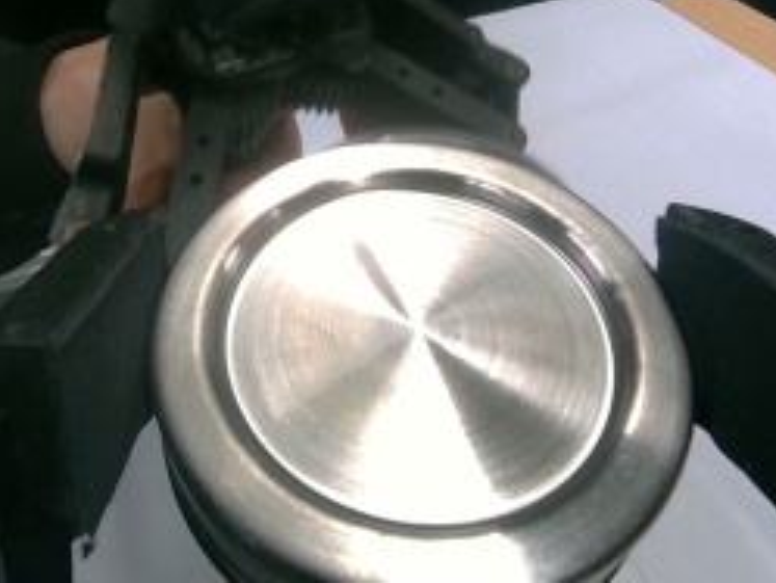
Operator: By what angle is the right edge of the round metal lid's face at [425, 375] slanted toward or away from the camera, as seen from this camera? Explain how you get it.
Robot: Normal (right, down, forward): x=0.08, y=-0.48, z=-0.87
Result: Away by 8 degrees
